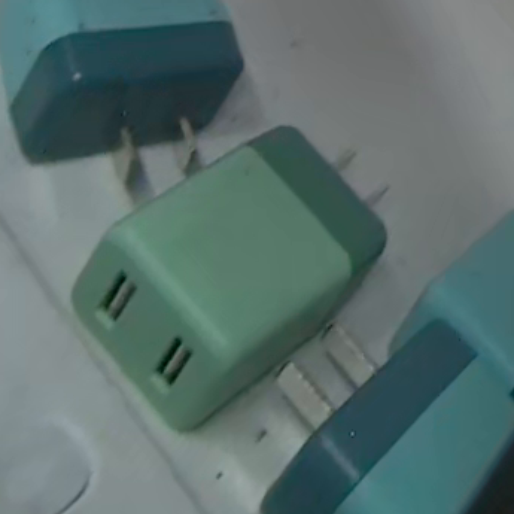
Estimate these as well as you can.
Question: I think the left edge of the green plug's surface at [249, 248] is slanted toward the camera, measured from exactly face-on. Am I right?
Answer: yes

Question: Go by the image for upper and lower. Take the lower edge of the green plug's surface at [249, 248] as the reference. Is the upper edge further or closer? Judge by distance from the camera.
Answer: further

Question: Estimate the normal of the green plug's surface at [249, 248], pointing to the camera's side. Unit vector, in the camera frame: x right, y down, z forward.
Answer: x=0.29, y=-0.53, z=-0.79

